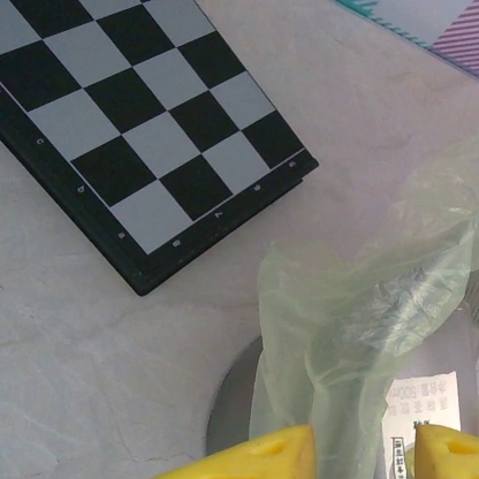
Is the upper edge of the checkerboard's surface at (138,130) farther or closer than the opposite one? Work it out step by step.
Normal (right, down, forward): (0.23, -0.24, -0.94)
Result: Farther.

